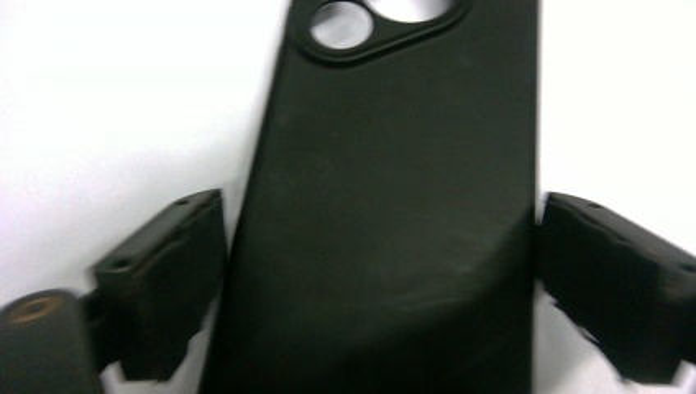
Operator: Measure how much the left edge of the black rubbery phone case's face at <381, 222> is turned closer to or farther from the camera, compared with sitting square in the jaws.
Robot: 0°
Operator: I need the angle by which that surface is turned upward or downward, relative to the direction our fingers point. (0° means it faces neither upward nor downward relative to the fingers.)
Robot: 28° up
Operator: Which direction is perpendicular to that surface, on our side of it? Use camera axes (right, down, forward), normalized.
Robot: x=0.00, y=-0.18, z=-0.98
